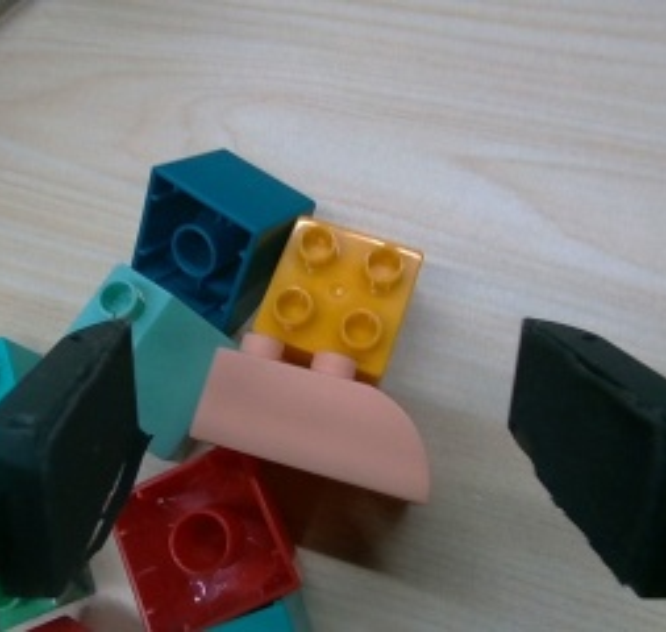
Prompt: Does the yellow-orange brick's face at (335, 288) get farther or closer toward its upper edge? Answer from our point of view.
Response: farther

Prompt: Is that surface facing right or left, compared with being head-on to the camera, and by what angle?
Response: 1 degree right

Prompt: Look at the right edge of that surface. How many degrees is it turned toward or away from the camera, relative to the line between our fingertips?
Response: 5 degrees toward the camera

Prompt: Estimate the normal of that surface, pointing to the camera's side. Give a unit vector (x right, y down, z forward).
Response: x=0.02, y=-0.27, z=-0.96

